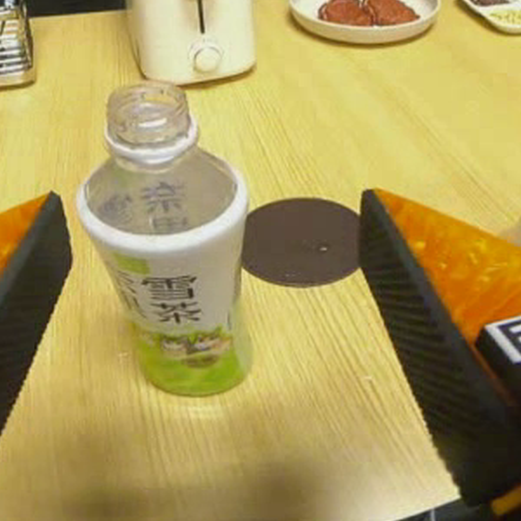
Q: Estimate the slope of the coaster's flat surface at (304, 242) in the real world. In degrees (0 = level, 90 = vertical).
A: 1 degree
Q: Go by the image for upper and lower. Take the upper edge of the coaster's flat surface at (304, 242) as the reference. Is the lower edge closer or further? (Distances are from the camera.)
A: closer
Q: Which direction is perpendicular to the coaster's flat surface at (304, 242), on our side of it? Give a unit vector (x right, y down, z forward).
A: (-0.01, -0.60, -0.80)
